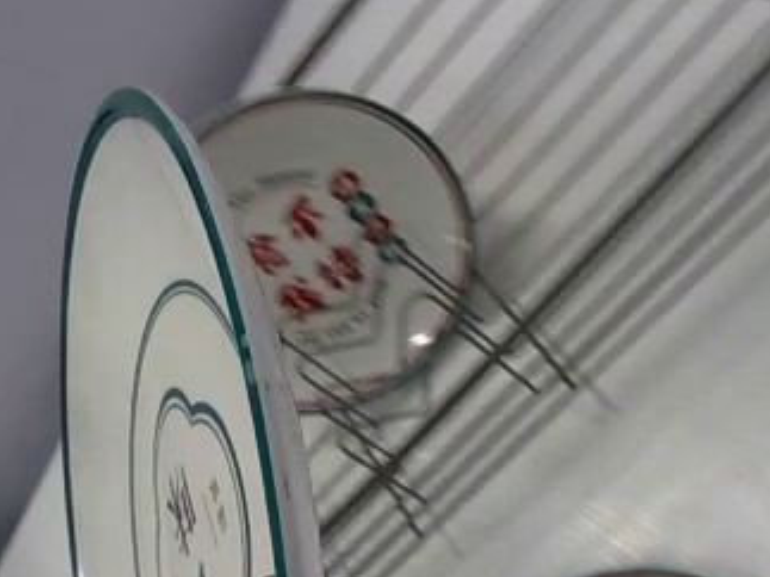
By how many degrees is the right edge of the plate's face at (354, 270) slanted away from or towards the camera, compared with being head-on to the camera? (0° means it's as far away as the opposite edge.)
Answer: away by 3 deg
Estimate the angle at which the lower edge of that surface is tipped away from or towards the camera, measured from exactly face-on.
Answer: away by 15 deg
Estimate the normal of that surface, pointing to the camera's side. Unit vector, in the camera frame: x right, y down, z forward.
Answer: [0.08, 0.27, -0.96]
